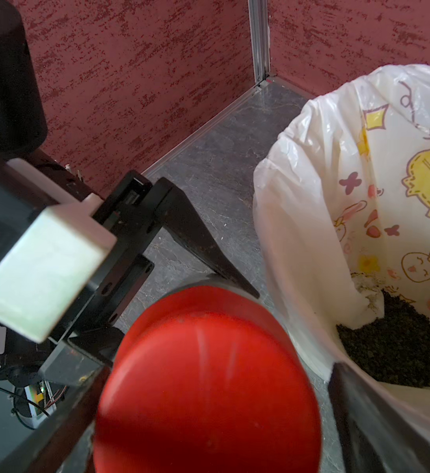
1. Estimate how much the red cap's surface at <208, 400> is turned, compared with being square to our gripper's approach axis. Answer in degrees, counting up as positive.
27
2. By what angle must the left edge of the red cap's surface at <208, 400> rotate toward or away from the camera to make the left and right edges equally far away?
Turn it away from the camera by 2 degrees
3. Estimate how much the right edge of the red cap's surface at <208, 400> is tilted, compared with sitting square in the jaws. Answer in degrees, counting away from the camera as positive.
4
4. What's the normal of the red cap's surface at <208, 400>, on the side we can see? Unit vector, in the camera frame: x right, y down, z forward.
(0.05, 0.01, -1.00)
